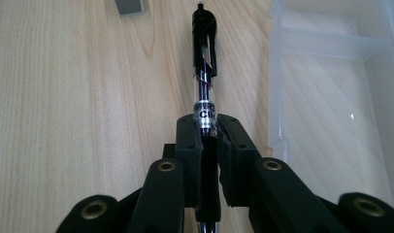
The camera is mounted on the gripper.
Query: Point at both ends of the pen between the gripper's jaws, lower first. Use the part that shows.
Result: column 212, row 232 and column 201, row 3
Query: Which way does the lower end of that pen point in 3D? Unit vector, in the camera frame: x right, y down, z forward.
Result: x=0.03, y=0.95, z=-0.32
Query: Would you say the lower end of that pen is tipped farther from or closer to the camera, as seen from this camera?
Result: Closer
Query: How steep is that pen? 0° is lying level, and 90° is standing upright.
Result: 4 deg
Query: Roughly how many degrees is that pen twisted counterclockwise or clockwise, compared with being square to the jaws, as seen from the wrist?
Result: CCW by 1 deg
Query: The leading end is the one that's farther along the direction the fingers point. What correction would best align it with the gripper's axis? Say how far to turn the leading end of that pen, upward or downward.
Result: Turn it down by 54 deg
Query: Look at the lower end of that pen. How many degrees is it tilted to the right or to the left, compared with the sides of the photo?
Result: Right by 3 deg
